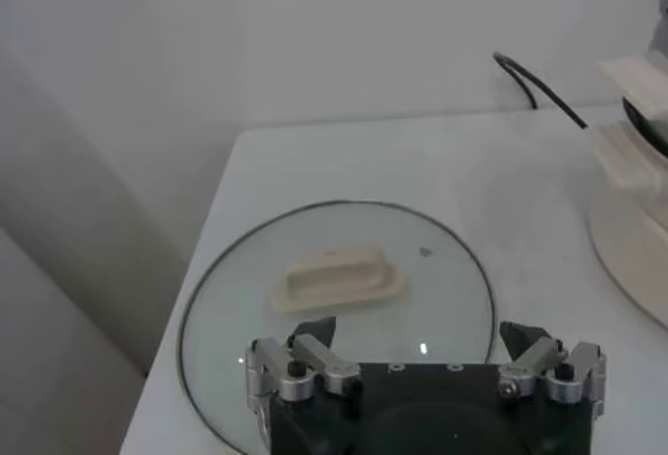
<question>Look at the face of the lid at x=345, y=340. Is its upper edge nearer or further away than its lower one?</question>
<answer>further away</answer>
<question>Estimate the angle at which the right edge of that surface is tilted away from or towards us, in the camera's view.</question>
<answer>towards by 7°</answer>
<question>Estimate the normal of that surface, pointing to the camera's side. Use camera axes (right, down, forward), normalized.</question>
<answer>x=-0.11, y=-0.71, z=-0.70</answer>
